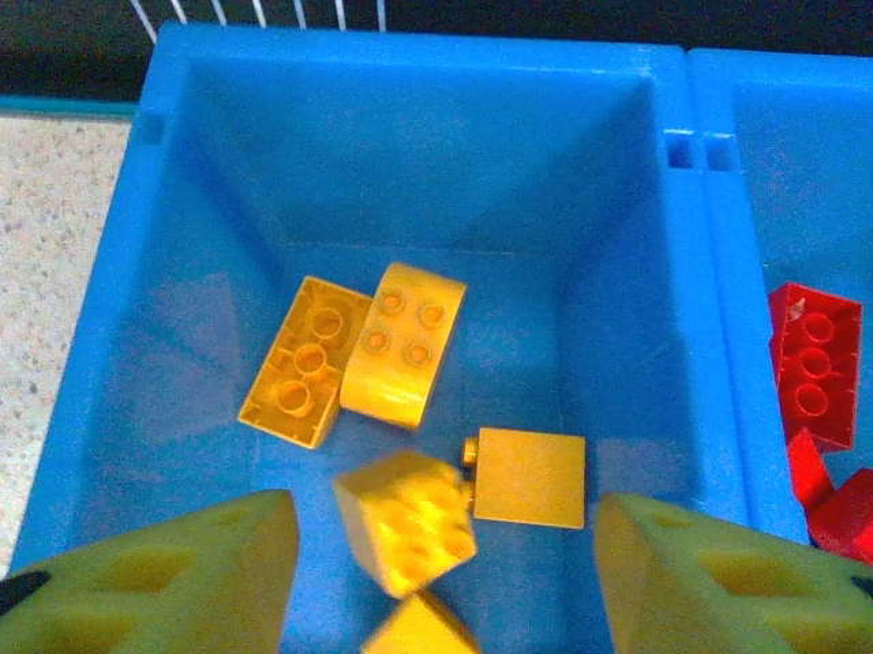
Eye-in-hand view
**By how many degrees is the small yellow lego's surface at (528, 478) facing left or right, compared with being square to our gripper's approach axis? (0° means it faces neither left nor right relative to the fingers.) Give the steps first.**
Normal (right, down, forward): x=0.00, y=-0.30, z=-0.96
Fingers: x=0.02, y=-0.46, z=0.89
Result: 1° right.

